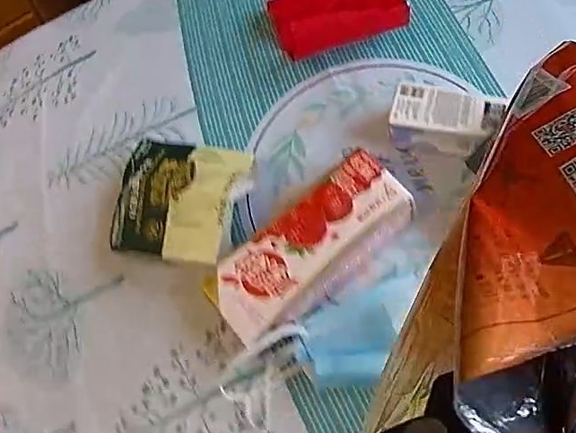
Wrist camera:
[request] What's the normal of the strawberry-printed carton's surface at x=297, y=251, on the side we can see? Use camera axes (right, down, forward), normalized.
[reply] (-0.21, -0.39, -0.90)
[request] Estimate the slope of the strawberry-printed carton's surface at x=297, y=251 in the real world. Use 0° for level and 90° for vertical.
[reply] 1 degree
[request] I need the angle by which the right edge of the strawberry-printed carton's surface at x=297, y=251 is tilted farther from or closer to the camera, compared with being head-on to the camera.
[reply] Closer to the camera by 12 degrees
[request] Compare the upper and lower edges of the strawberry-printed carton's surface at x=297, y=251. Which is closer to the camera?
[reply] The lower edge
